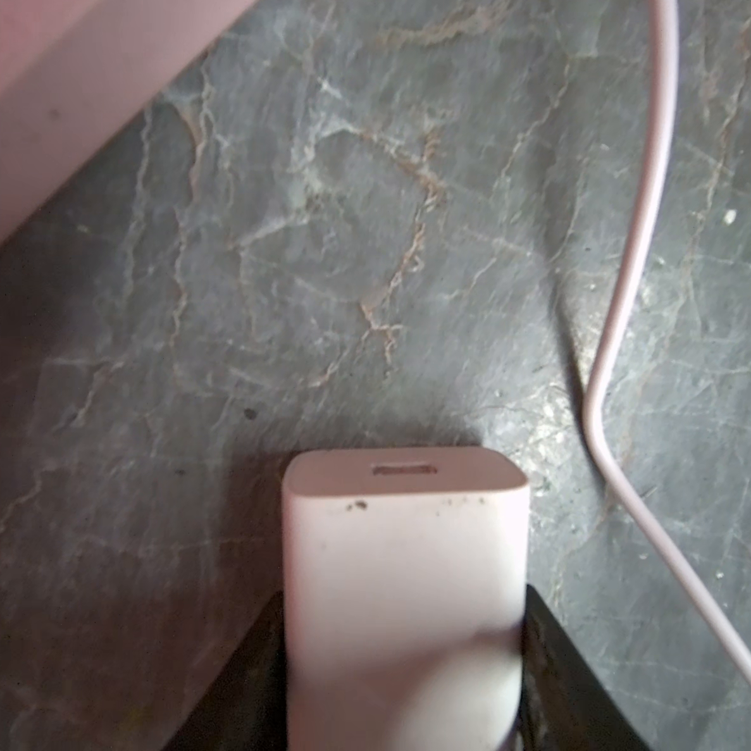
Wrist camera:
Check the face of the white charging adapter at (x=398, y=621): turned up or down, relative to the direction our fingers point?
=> Up.
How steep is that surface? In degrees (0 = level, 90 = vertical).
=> 2 degrees.
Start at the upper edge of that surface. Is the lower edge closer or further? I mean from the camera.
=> Further.
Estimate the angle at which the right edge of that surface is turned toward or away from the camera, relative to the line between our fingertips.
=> 7 degrees away.
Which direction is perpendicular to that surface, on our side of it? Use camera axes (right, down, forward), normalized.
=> x=0.06, y=0.11, z=-0.99
